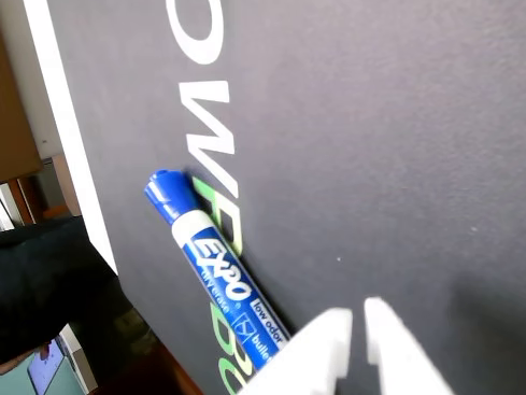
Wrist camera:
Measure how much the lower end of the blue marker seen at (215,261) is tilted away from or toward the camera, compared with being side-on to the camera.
17 degrees toward the camera

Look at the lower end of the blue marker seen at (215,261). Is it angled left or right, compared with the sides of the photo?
Right

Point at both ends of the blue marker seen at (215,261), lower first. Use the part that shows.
(274,356) and (158,171)

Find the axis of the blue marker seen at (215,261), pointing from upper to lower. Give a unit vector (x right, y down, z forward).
[0.55, 0.76, -0.34]

